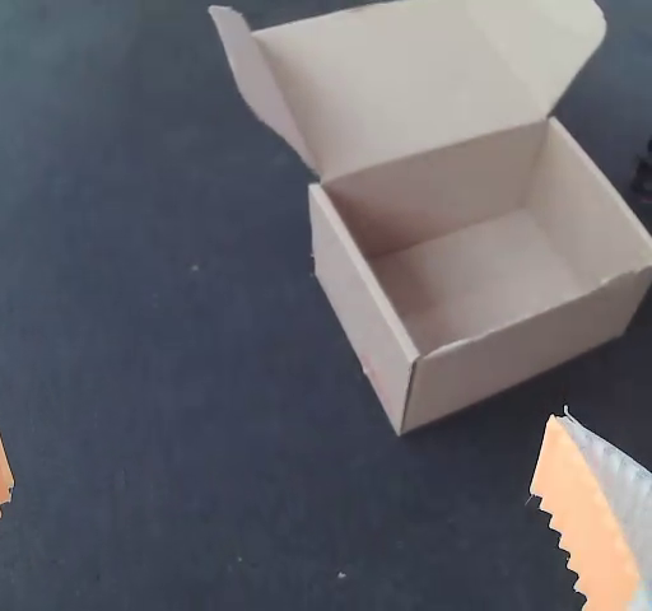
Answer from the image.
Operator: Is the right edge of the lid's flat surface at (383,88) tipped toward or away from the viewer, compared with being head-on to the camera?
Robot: Away.
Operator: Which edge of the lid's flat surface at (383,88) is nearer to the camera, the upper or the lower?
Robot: Lower.
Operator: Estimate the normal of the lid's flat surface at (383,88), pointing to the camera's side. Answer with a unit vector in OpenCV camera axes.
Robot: x=0.08, y=-0.37, z=-0.92
